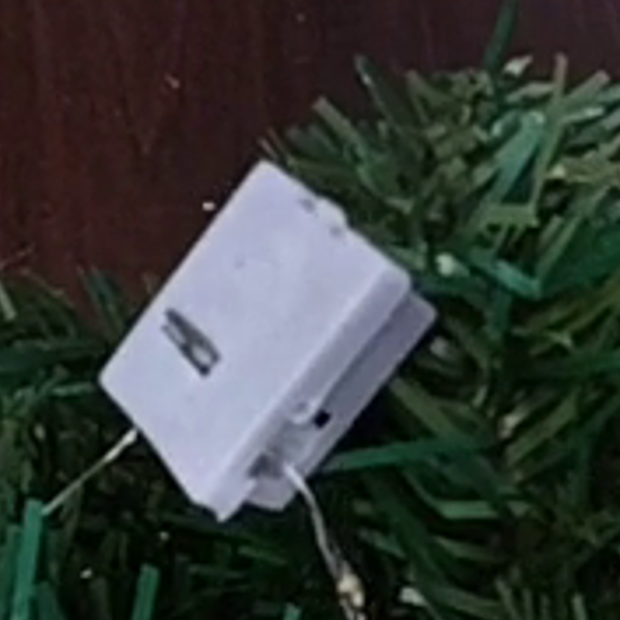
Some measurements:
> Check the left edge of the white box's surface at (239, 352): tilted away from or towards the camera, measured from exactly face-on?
away
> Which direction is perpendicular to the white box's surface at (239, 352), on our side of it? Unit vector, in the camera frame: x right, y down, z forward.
x=-0.49, y=-0.28, z=-0.83
